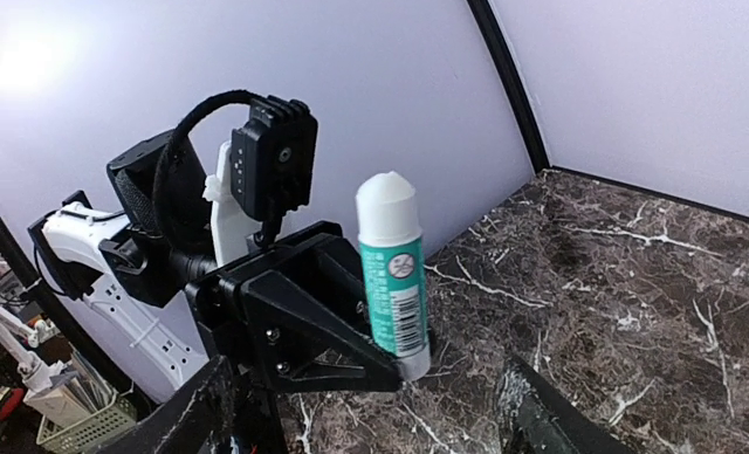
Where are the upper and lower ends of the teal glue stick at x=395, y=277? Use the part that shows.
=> x=382, y=173 and x=407, y=380
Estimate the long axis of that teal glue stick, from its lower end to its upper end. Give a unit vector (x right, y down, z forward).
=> (-0.13, -0.92, -0.36)
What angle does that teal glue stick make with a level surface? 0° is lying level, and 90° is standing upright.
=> 70 deg.
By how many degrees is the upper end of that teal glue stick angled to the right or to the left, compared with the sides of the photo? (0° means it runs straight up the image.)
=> 7 deg to the left.
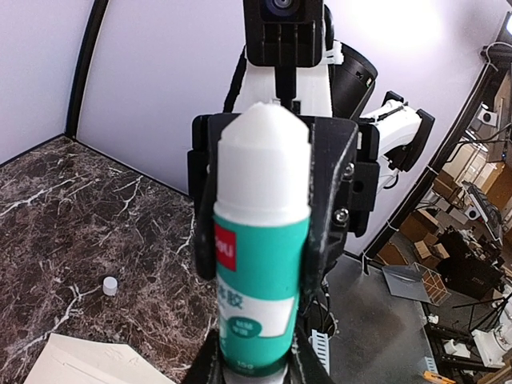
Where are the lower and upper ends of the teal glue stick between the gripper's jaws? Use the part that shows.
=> x=253, y=379 and x=266, y=103
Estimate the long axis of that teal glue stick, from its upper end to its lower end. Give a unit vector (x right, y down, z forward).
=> (-0.03, 0.97, 0.26)
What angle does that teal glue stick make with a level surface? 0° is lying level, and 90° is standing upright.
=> 63 deg.
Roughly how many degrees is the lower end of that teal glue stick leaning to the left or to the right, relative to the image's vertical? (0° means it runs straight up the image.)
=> 3 deg to the left.
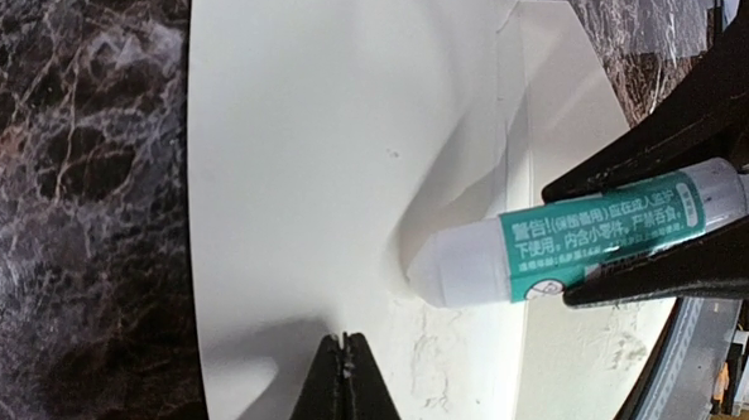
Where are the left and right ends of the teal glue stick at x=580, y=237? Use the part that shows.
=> x=408, y=281 and x=747, y=174
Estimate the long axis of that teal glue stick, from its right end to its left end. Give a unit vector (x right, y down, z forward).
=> (-0.92, 0.23, 0.31)
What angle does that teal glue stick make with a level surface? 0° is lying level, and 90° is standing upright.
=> 49 deg.
